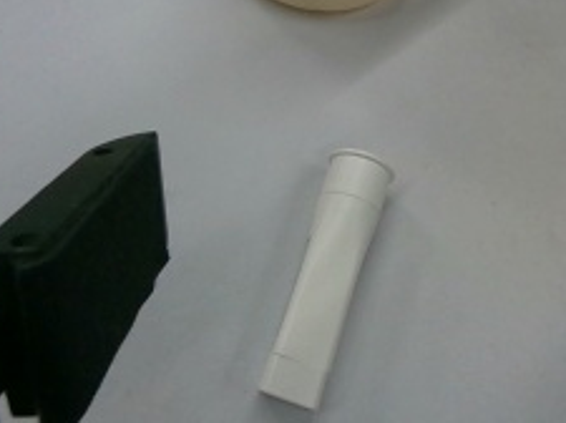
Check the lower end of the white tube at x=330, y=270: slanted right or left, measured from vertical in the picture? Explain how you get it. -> Ends: lower x=290, y=402; upper x=365, y=153
Result: left
